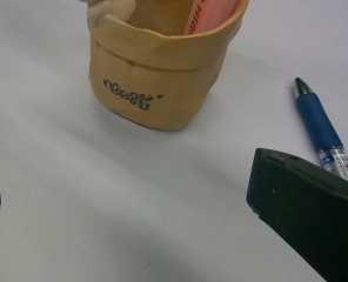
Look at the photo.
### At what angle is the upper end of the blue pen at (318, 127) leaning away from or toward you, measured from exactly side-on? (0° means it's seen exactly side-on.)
away by 27°

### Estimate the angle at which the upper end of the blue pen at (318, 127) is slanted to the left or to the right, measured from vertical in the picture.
left by 24°

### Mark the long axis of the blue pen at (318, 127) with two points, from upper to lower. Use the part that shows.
(297, 78) and (342, 179)

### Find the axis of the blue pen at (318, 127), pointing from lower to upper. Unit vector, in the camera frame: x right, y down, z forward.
[-0.09, -0.87, 0.48]

